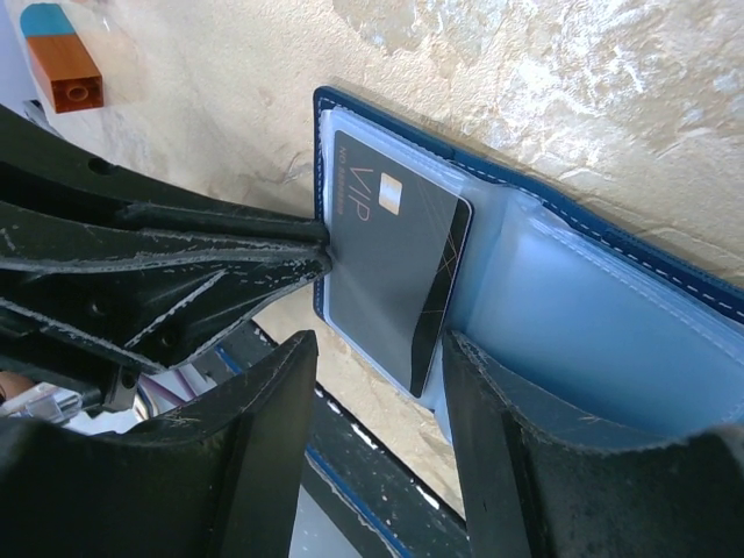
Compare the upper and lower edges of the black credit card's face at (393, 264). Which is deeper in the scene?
the lower edge
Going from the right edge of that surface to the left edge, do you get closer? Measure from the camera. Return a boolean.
false
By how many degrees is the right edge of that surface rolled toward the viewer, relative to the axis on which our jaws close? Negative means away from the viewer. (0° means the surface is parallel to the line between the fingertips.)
46
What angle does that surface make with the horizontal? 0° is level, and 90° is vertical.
1°
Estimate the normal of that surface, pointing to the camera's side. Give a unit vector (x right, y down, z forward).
x=-0.73, y=0.37, z=-0.57
